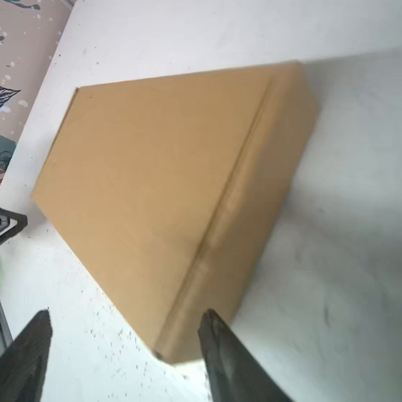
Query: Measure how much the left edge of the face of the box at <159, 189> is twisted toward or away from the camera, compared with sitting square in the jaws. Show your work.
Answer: Normal (right, down, forward): [-0.46, -0.27, -0.85]
Line between the fingertips: [0.96, 0.00, 0.29]
Result: away from the camera by 43°
